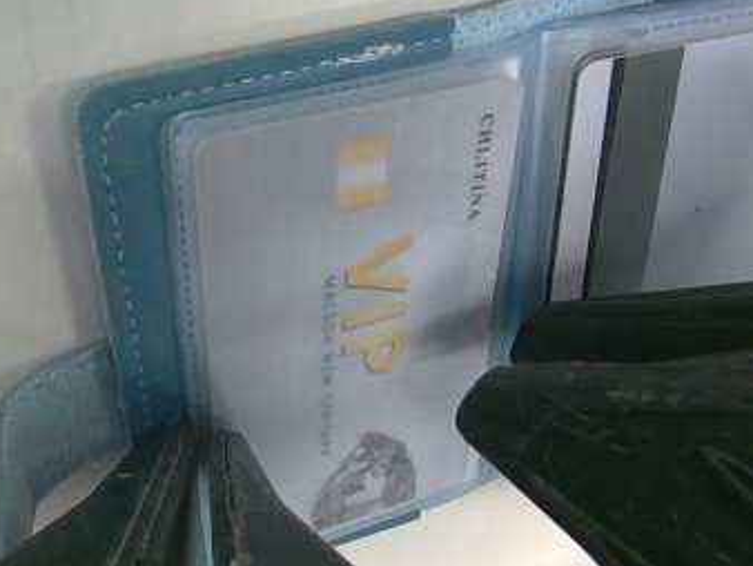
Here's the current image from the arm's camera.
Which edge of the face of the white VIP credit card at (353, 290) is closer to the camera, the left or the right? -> left
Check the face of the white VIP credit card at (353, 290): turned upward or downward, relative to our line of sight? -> down
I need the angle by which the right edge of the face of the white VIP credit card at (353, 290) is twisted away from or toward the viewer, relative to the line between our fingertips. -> 22 deg away
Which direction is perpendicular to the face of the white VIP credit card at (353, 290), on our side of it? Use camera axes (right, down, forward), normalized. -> [0.49, 0.42, -0.76]
